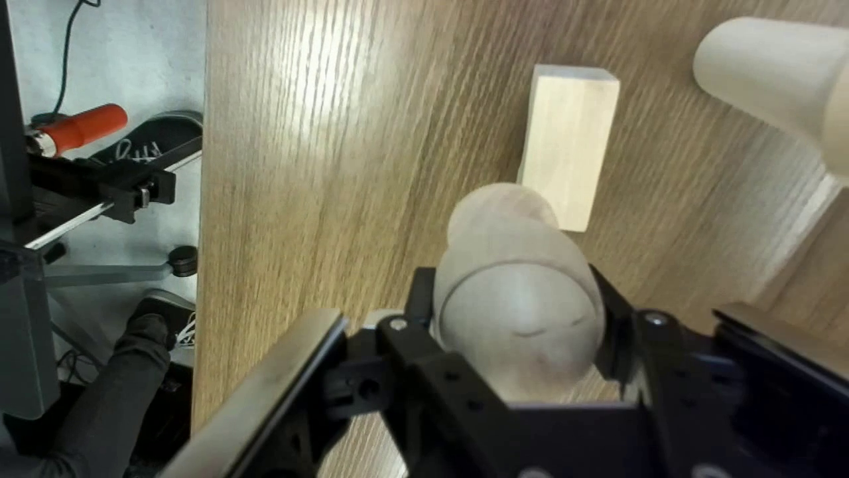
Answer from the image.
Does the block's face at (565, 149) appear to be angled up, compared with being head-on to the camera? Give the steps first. Normal (right, down, forward): [-0.15, 0.46, -0.87]
Result: no
